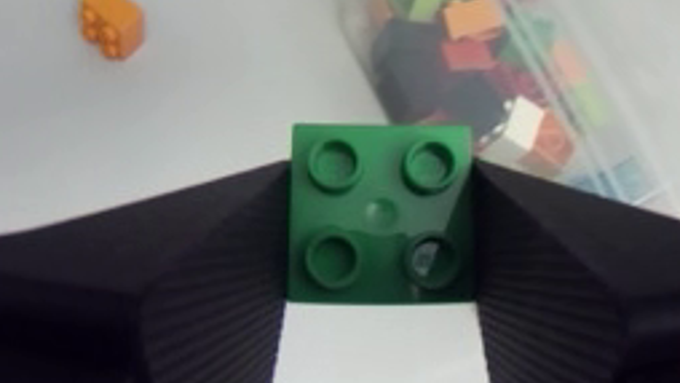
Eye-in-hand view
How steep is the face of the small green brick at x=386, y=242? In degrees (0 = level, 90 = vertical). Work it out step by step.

Normal (right, down, forward): [-0.04, 0.04, -1.00]
Up: [0.28, -0.34, -0.90]
Result: 29°

